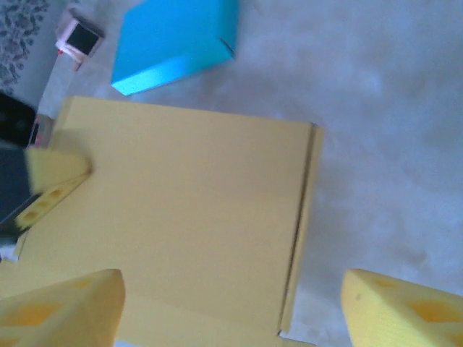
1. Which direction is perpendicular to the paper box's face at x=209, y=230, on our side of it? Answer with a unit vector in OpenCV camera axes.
x=-0.27, y=-0.17, z=-0.95
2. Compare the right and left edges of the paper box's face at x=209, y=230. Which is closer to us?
Right.
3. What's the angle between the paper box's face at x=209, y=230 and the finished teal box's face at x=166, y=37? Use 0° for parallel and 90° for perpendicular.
17°.
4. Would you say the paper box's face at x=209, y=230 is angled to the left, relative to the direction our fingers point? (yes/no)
Yes.
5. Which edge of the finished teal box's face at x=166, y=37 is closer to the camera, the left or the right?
Right.
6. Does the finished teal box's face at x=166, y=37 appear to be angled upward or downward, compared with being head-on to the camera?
Up.
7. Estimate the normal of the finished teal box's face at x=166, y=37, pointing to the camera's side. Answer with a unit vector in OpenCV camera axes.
x=-0.53, y=-0.25, z=-0.81
